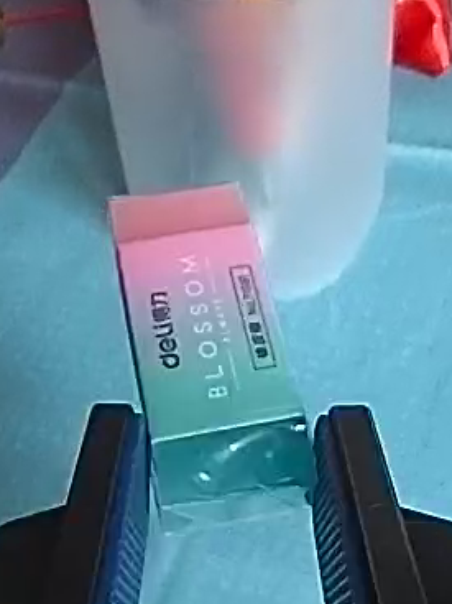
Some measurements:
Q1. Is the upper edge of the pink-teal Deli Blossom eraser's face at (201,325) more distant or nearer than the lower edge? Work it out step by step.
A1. Normal (right, down, forward): [-0.06, -0.58, -0.81]
Result: more distant

